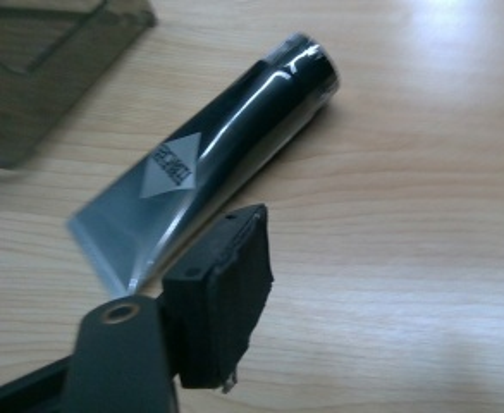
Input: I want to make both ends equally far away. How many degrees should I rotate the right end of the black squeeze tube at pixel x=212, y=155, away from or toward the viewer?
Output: turn it 2° toward the viewer
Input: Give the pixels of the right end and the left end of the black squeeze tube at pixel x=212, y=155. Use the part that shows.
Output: x=324, y=52 and x=83, y=274
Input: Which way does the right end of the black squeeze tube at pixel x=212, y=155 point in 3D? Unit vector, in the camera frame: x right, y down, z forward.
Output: (0.70, -0.72, 0.00)
